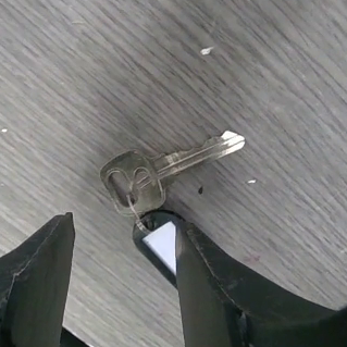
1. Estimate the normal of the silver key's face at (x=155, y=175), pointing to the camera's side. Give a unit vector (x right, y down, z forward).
[-0.01, 0.36, -0.93]
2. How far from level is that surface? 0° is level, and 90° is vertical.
2 degrees
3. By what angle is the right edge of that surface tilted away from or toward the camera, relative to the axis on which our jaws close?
toward by 6 degrees
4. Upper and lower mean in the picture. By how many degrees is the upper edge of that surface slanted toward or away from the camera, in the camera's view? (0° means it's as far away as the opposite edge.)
toward by 21 degrees
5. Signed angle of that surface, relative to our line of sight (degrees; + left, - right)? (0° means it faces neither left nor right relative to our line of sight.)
3
